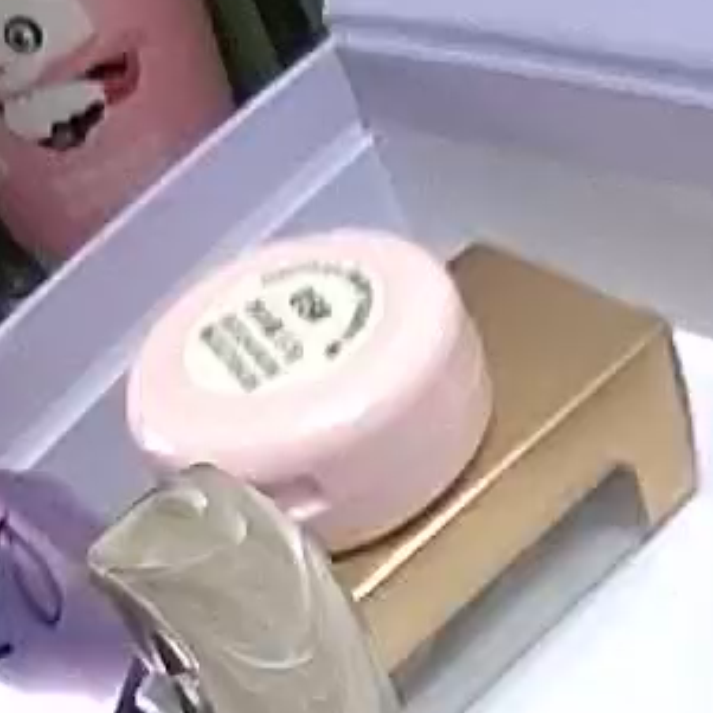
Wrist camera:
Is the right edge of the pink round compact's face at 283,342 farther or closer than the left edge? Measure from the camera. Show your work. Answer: Normal (right, down, forward): (-0.34, -0.71, -0.62)
Result: closer
